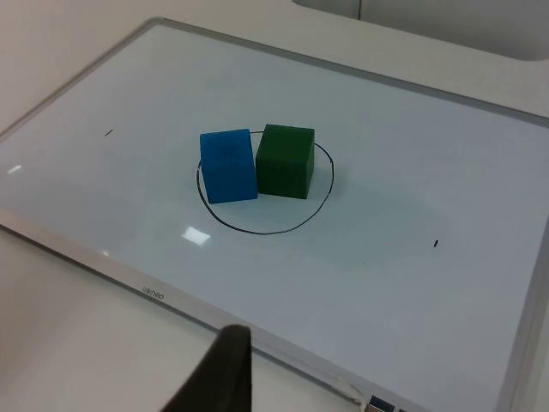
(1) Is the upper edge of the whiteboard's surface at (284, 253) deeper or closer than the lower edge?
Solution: Deeper.
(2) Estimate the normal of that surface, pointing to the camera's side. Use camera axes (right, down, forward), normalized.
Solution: (-0.04, -0.68, -0.74)
